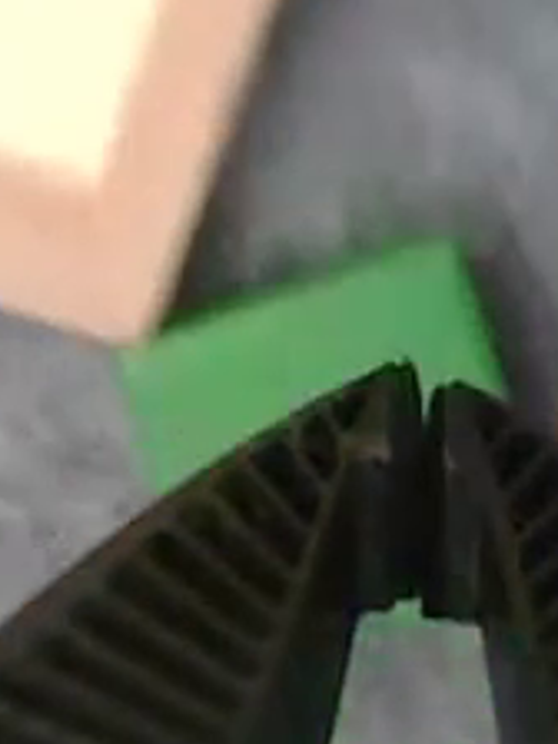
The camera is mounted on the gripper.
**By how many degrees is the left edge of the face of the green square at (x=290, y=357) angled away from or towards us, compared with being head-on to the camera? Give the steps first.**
Normal (right, down, forward): [-0.11, 0.32, -0.94]
Result: 6° away from us

